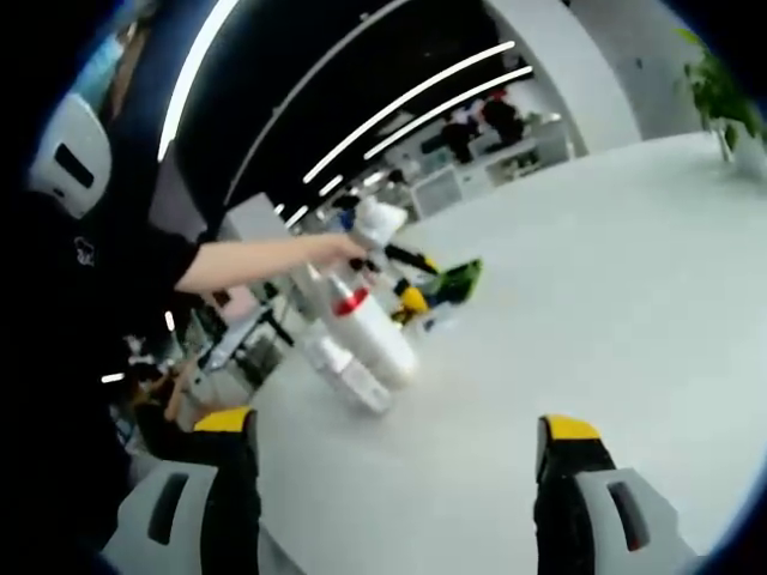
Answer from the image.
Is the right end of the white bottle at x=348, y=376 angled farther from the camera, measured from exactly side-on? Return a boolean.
True
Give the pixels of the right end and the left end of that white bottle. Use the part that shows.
x=388, y=409 and x=310, y=340
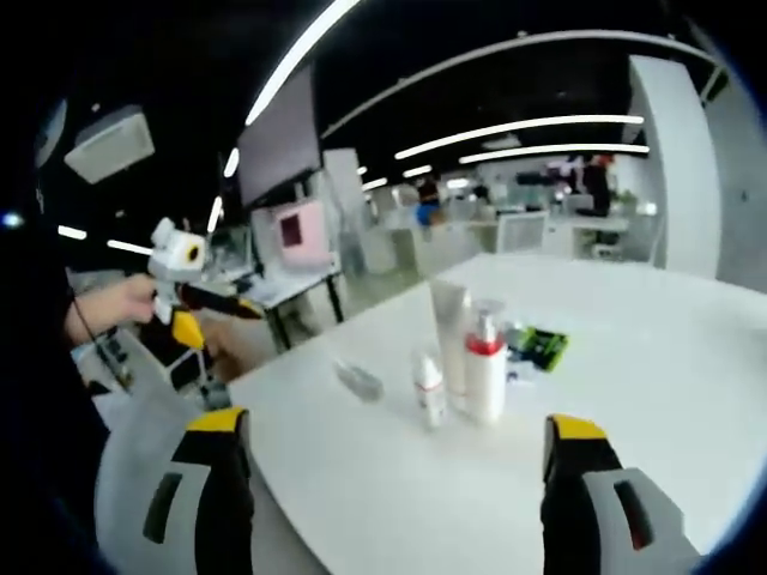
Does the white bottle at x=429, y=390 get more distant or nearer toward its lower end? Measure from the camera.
More distant.
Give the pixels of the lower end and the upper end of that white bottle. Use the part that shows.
x=436, y=428 and x=423, y=352
